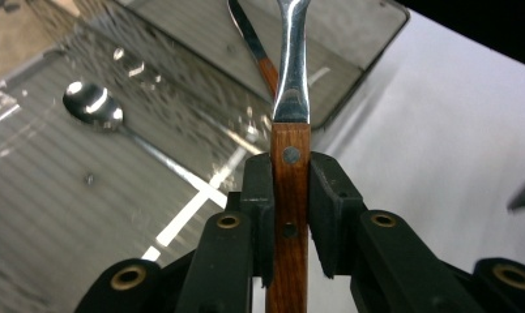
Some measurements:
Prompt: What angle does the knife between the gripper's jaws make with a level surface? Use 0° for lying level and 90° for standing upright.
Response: 29°.

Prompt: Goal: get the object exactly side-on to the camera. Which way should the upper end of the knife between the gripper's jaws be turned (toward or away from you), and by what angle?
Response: Turn it 6° away from me.

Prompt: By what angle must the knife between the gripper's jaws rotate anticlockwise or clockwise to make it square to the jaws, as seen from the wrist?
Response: 0°.

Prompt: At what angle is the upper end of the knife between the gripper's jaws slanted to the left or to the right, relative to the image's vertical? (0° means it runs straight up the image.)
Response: 1° to the right.

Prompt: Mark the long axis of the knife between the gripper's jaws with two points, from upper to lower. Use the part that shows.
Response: (x=293, y=0) and (x=289, y=312)

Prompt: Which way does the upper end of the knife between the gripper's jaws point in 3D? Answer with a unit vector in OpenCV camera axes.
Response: (0.01, -1.00, -0.07)

